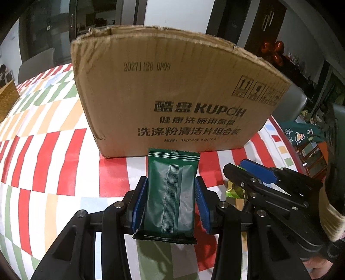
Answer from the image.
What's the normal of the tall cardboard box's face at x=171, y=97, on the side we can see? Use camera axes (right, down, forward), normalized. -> x=0.17, y=0.80, z=-0.58
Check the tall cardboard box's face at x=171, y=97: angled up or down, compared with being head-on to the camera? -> down
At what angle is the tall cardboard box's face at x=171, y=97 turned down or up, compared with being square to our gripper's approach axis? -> 42° down
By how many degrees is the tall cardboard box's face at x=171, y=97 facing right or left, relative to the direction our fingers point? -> 12° right
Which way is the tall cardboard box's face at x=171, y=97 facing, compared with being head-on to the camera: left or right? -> right
